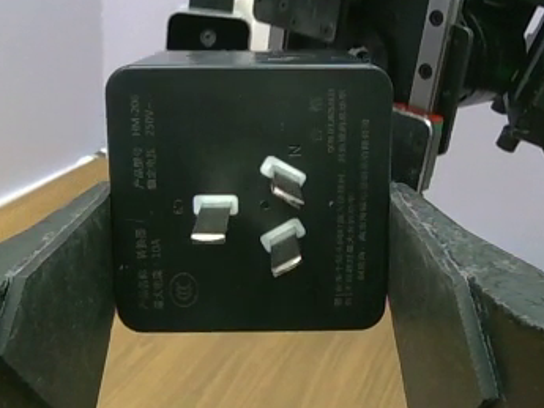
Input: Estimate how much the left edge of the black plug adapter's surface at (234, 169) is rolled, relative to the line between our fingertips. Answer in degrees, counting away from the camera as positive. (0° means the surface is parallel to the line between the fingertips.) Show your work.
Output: Normal (right, down, forward): (-0.01, 0.23, -0.97)
Line between the fingertips: (1.00, -0.01, -0.02)
Result: 0
